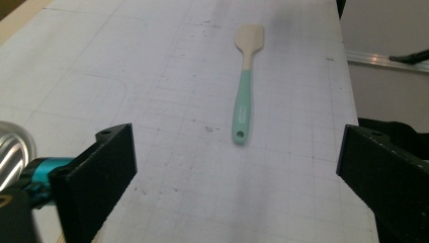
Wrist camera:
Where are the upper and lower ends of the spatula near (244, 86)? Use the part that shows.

(251, 24) and (238, 144)

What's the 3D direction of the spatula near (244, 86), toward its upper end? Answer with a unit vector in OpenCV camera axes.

x=0.16, y=-0.82, z=0.55

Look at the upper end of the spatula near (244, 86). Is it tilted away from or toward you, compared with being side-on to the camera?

Away

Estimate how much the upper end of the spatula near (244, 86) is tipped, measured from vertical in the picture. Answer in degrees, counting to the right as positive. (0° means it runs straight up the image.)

6

